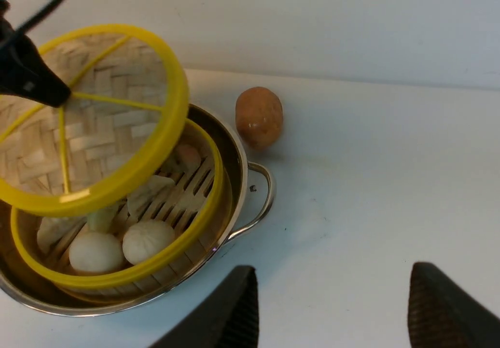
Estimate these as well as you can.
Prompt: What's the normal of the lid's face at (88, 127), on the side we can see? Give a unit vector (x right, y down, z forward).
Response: (-0.22, -0.45, -0.86)

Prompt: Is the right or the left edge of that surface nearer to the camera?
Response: The right edge.

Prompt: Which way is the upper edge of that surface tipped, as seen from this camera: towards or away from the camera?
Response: Away from the camera.

